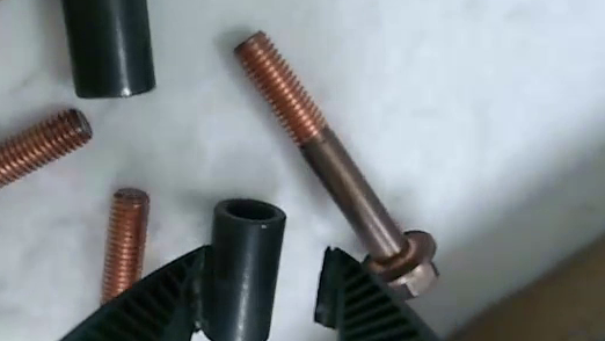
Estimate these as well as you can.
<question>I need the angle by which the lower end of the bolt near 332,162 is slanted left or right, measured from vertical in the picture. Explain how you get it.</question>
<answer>Ends: lower 423,291; upper 246,40
Result: 35 degrees right</answer>
